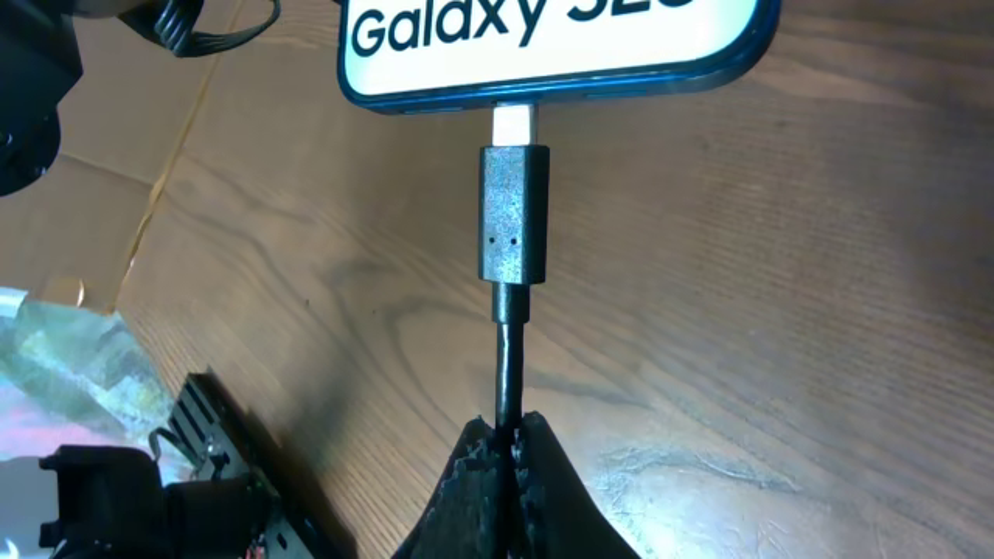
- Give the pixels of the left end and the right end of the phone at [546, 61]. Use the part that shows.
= [337, 69] and [772, 53]
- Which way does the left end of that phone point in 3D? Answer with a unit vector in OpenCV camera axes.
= x=-0.89, y=-0.15, z=0.42
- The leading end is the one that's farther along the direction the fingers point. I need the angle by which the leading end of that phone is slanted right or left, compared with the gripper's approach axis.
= 63 deg left
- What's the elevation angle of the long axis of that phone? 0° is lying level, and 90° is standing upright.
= 13 deg
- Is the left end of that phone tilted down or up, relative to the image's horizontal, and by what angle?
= 2 deg down
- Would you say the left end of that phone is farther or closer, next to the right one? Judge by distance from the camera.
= farther
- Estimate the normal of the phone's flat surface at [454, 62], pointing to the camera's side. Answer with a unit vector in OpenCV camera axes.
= x=-0.47, y=0.02, z=-0.88
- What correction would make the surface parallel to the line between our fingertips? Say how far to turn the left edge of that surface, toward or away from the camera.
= turn it 28 deg toward the camera
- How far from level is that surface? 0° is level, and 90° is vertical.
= 17 deg
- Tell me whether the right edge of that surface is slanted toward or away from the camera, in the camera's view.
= toward
